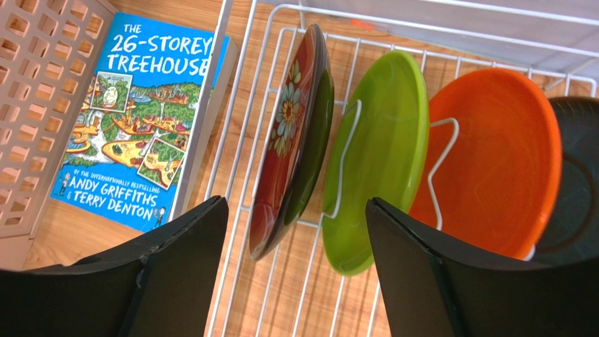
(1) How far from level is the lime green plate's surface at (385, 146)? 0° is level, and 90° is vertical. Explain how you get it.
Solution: Normal (right, down, forward): x=-0.95, y=-0.19, z=-0.23
Up: x=-0.08, y=-0.09, z=-0.99
Result: 71°
